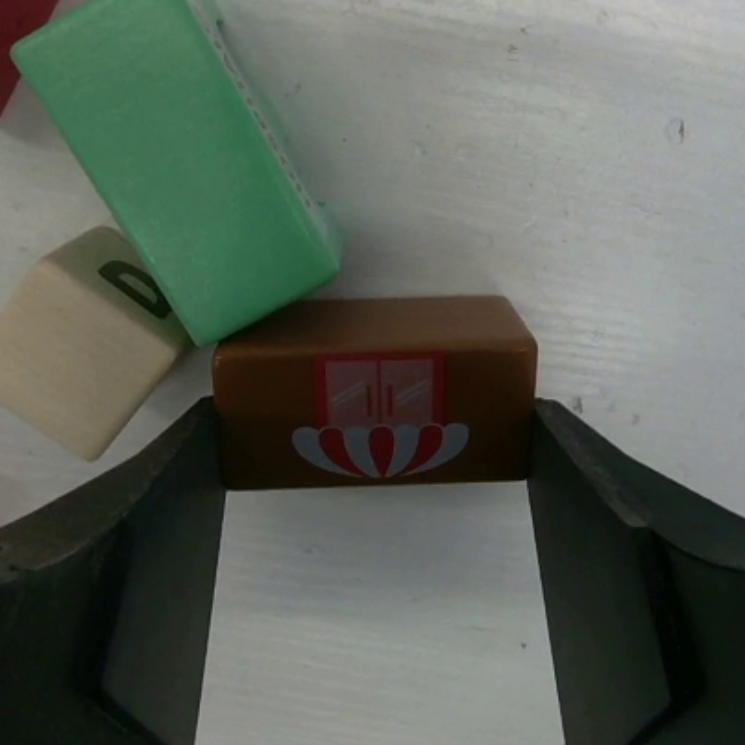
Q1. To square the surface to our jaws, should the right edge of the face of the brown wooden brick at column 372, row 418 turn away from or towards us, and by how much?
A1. Turn it 3 degrees towards us.

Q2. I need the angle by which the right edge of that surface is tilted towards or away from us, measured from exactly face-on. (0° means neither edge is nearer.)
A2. 1 degree away.

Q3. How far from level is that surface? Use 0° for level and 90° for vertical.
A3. 1 degree.

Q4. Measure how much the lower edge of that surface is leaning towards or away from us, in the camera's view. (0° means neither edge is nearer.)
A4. 26 degrees away.

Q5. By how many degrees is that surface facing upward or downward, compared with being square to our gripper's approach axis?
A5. 33 degrees up.

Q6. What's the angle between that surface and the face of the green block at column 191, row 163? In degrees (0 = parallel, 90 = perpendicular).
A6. 1 degree.

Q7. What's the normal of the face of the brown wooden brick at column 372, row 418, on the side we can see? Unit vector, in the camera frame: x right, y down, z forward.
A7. [0.02, 0.38, -0.93]

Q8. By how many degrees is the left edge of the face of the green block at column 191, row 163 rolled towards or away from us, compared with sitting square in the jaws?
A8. 2 degrees towards.

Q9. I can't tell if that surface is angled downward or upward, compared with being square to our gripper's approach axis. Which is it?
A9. Up.

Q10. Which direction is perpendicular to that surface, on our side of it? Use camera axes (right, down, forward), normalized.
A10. [0.01, 0.38, -0.93]

